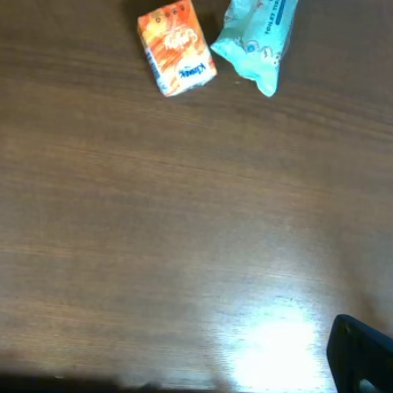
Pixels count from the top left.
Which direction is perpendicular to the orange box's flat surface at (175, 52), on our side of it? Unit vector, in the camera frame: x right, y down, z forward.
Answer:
(0.18, 0.25, -0.95)
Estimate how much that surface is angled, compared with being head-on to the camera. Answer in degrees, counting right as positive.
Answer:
7
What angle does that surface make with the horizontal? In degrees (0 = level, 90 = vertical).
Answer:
11°
